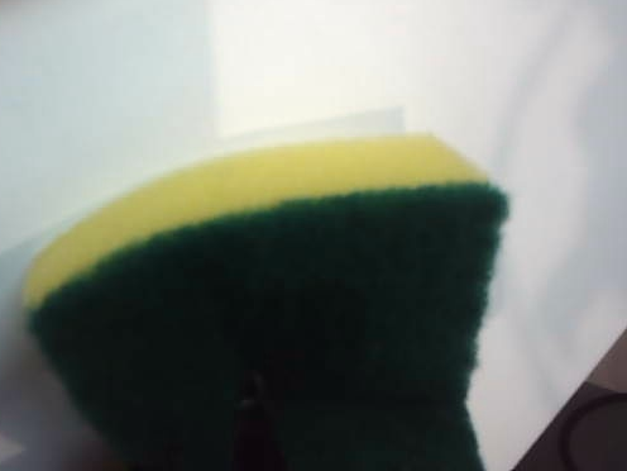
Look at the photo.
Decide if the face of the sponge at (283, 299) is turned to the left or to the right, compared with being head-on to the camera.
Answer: right
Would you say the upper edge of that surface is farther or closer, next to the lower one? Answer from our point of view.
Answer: closer
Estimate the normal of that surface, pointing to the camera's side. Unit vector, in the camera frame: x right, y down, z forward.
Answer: x=0.50, y=0.23, z=-0.84
